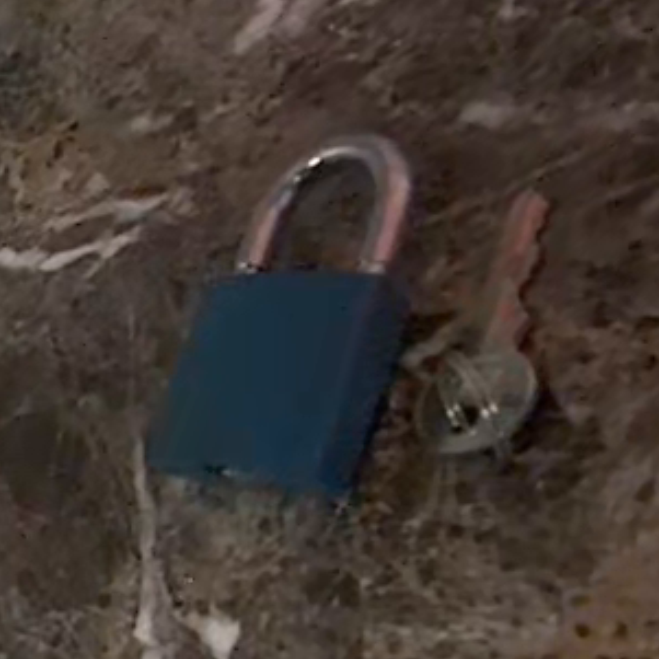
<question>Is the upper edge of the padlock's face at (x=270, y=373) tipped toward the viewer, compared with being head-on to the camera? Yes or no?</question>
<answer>No</answer>
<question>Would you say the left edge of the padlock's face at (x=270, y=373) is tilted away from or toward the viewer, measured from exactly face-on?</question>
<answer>Away</answer>
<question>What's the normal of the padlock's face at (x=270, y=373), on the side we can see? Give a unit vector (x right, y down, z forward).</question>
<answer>(-0.60, -0.36, -0.71)</answer>
